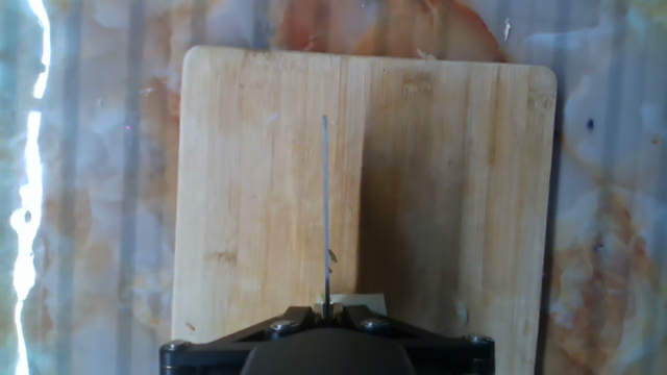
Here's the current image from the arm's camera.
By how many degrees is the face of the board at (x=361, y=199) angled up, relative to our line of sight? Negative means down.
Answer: -5
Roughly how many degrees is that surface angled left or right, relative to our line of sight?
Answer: 6° right
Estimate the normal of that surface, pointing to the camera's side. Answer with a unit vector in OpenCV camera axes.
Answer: [0.04, 0.06, -1.00]
